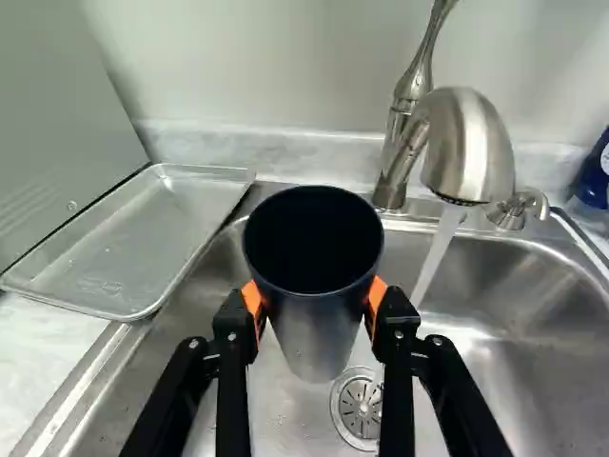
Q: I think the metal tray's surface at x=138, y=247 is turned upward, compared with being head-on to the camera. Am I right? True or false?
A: true
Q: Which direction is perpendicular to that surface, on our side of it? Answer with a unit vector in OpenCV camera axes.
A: [-0.03, -0.74, -0.67]
